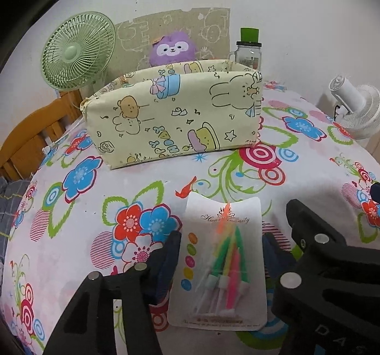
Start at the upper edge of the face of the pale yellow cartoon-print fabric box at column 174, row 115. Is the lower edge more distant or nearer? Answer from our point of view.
More distant.
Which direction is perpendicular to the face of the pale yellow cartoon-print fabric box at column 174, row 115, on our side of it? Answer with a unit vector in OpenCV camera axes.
[0.09, 0.72, -0.69]
